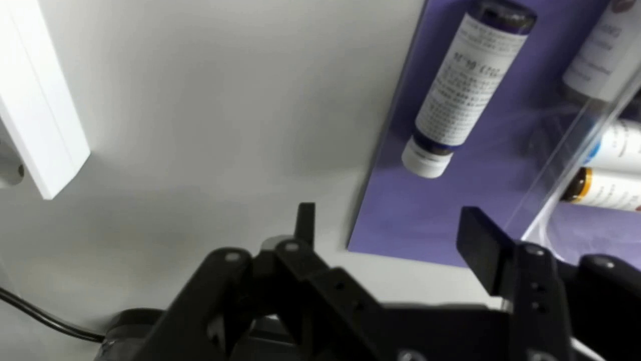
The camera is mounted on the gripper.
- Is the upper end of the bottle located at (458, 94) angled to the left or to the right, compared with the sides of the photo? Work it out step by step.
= Ends: upper (509, 0); lower (415, 173)
Result: To the right
